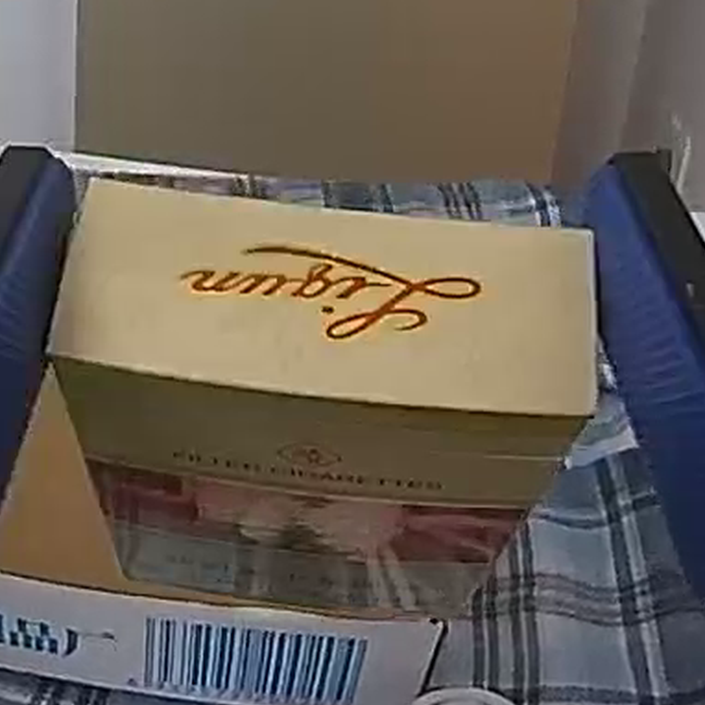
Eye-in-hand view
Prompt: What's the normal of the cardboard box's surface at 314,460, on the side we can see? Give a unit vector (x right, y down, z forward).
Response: (-0.08, 0.88, -0.47)

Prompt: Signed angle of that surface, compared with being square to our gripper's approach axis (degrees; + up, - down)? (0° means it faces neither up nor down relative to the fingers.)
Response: -23

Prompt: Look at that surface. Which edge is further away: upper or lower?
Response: the lower edge

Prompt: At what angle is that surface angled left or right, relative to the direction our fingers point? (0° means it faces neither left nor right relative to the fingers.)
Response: left by 6°

